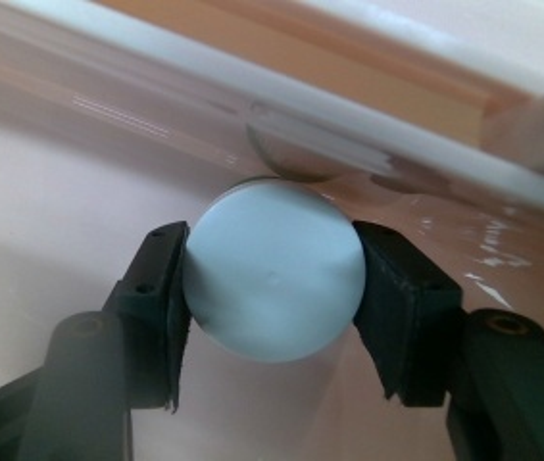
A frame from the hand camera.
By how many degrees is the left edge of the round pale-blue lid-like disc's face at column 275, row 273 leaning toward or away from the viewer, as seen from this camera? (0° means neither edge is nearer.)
Toward by 4°
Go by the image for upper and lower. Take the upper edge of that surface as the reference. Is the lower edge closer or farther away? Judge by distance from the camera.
Farther away
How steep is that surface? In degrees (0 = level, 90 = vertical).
1°
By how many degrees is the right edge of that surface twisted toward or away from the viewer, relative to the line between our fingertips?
Toward by 2°
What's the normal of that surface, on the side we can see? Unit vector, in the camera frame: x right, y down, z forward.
x=0.07, y=0.11, z=-0.99
